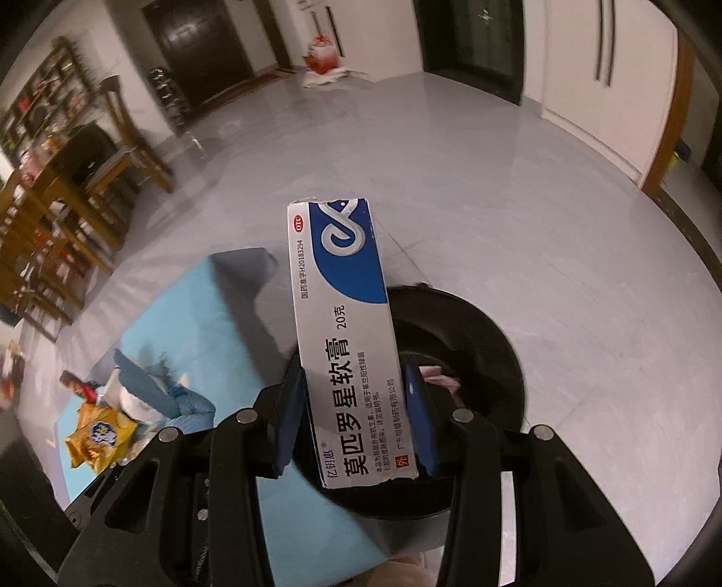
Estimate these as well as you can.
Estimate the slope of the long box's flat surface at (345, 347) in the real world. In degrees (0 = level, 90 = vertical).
20 deg
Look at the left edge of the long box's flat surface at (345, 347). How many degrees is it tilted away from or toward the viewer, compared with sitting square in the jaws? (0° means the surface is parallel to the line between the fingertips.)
Toward by 1 deg
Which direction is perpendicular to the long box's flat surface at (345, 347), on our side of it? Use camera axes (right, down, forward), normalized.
x=0.03, y=-0.27, z=-0.96
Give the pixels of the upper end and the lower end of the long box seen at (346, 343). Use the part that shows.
(322, 197) and (373, 487)
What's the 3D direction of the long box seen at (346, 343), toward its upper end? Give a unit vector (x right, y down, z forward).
x=-0.18, y=-0.95, z=0.26
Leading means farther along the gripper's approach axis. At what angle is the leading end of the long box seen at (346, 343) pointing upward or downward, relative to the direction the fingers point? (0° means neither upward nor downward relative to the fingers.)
Up by 60 deg
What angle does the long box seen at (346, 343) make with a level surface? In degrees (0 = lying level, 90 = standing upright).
17 deg
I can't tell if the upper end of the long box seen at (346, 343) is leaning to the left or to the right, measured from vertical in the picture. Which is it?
Left
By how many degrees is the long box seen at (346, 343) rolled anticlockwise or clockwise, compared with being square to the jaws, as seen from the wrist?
Anticlockwise by 12 deg
